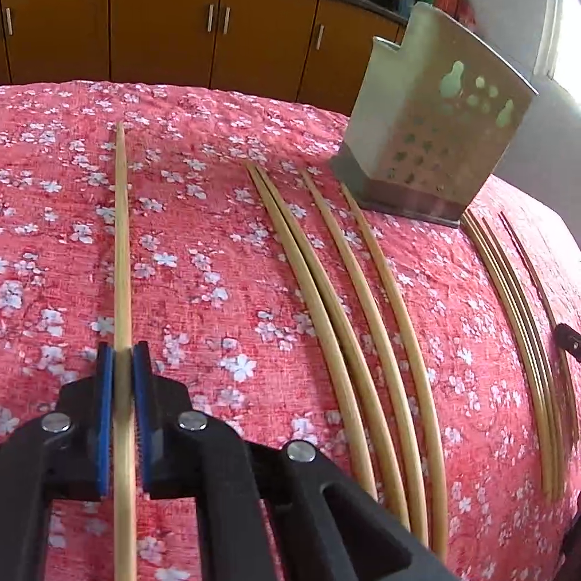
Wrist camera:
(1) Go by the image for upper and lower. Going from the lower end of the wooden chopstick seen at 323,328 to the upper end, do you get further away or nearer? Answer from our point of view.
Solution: Further away.
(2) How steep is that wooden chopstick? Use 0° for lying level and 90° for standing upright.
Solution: 1 deg.
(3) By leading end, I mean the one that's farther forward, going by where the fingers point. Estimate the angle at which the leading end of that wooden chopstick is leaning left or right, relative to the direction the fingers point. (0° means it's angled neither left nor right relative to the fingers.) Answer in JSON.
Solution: {"direction": "left", "degrees": 3}
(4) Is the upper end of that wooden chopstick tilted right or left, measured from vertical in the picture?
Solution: Left.
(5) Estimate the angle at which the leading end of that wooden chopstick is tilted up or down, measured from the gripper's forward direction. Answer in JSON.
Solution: {"direction": "up", "degrees": 35}
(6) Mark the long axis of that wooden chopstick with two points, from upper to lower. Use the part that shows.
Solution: 248,163 and 368,502
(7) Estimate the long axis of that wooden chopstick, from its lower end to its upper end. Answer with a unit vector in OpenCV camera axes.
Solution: (-0.32, -0.81, 0.49)
